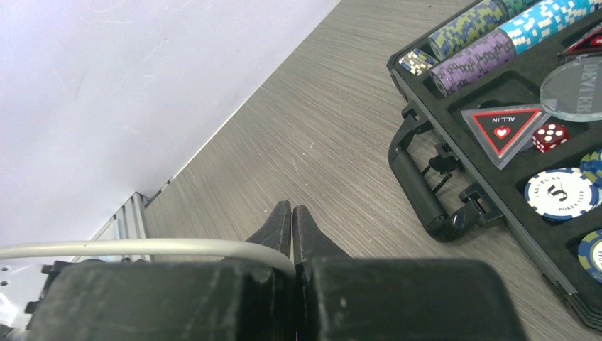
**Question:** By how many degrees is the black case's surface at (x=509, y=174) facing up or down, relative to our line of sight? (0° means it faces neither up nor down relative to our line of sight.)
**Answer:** 29 deg up

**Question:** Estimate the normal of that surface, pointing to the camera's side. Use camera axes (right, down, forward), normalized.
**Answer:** x=-0.53, y=-0.50, z=-0.69

